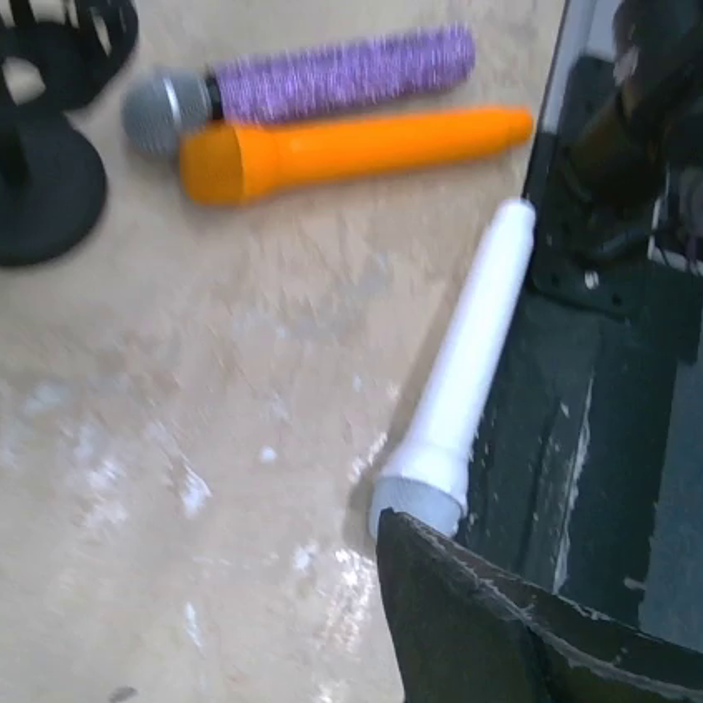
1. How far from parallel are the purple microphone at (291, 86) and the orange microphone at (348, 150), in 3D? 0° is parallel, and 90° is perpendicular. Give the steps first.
Ends: right (474, 53); left (122, 117)
Axis, left to right (right, down, forward): (0.86, -0.25, 0.44)
Other ends: right (532, 124); left (180, 175)
Other axis, left to right: (0.87, -0.20, 0.45)
Result: 3°
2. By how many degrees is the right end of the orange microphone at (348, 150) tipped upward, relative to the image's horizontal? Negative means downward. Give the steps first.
Ends: right (532, 124); left (180, 175)
Result: 8
